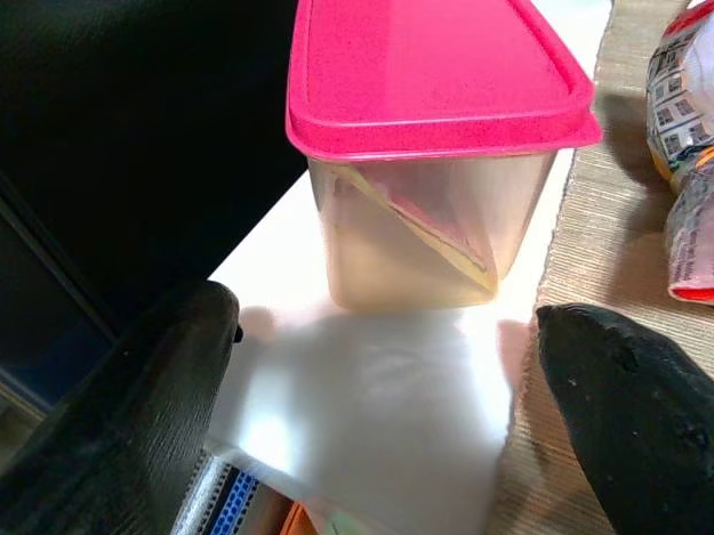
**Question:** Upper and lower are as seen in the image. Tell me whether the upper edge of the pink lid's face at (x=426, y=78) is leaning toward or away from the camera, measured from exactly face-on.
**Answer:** Away.

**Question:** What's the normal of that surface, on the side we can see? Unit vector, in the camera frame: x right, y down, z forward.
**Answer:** [-0.03, -0.63, -0.78]

